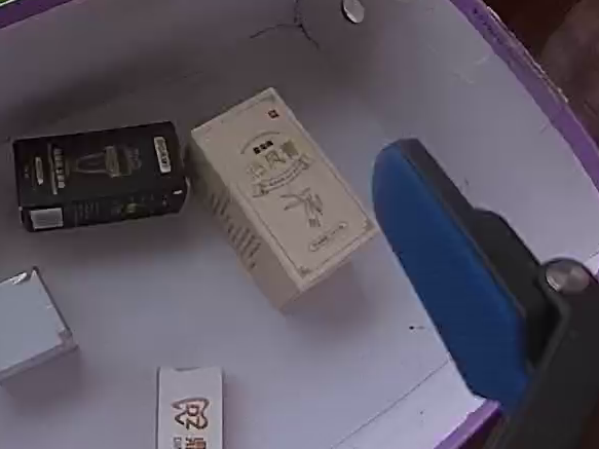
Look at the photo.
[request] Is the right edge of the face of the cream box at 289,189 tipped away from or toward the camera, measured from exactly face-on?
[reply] Away from the camera
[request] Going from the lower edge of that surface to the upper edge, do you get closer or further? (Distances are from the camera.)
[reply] Further
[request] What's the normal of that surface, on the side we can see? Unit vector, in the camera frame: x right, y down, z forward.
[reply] [0.28, -0.31, -0.91]
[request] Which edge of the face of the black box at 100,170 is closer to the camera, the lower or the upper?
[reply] The lower edge
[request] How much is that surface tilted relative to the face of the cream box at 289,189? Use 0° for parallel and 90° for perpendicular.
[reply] 2 deg
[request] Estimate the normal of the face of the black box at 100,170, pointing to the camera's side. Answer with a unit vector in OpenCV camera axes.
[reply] [0.27, -0.34, -0.90]
